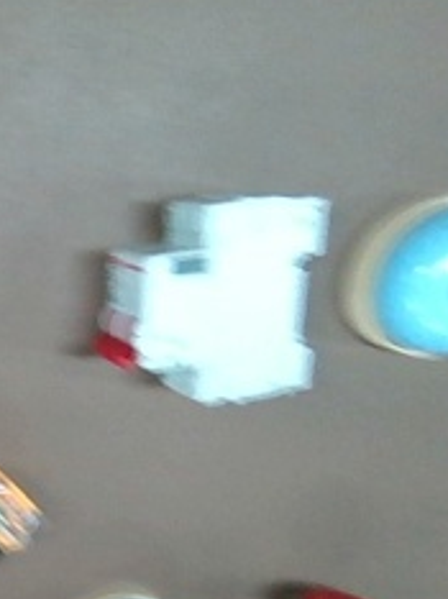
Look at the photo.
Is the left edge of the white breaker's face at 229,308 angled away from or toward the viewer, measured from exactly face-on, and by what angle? 27 degrees toward the viewer
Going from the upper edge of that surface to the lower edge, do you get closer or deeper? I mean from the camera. deeper
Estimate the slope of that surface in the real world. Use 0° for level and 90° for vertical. 0 degrees
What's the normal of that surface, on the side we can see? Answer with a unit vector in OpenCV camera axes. (0.45, 0.16, -0.88)
